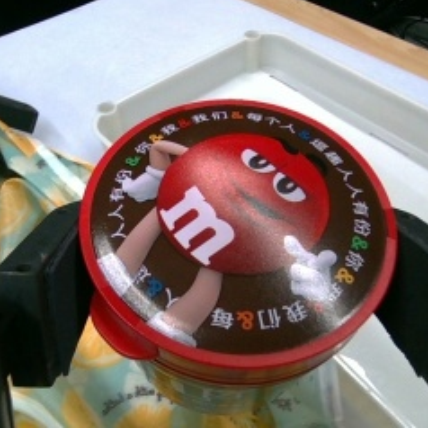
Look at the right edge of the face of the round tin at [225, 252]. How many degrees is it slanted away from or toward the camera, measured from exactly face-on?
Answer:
away from the camera by 4 degrees
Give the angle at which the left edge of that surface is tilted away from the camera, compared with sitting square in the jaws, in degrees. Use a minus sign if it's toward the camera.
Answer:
1
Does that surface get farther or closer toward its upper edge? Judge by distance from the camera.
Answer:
farther
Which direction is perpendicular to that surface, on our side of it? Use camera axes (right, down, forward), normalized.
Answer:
x=0.04, y=-0.52, z=-0.85
